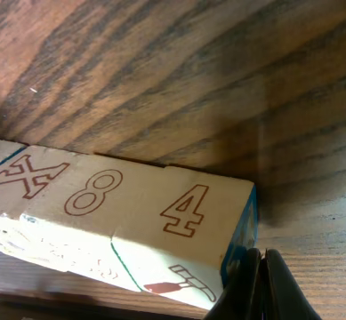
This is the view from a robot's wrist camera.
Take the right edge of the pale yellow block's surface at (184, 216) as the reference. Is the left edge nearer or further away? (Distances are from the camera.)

further away

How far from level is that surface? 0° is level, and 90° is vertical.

85 degrees

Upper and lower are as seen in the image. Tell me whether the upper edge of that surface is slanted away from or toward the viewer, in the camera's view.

away

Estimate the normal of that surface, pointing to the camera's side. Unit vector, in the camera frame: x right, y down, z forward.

[-0.30, -0.68, -0.67]

